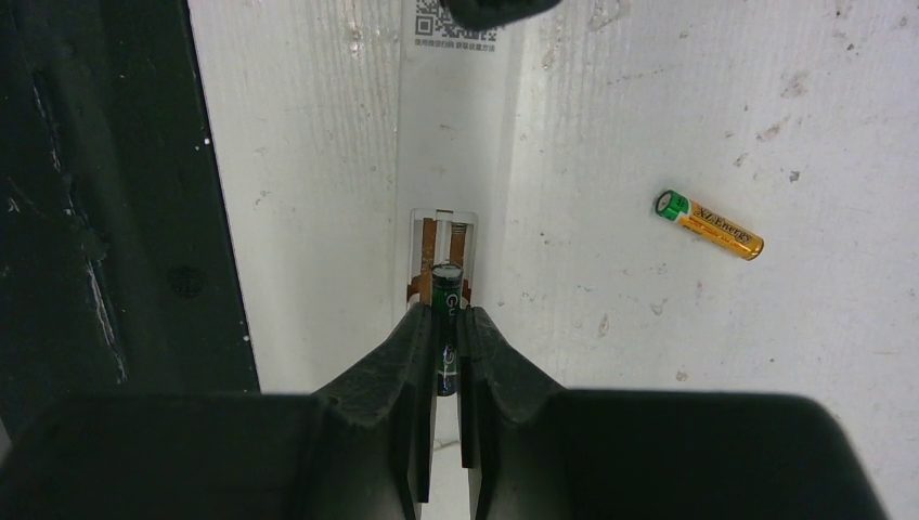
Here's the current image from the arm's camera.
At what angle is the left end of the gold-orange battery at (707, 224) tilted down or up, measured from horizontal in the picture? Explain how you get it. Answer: Ends: left (657, 198); right (760, 251)
Result: Up by 27°.
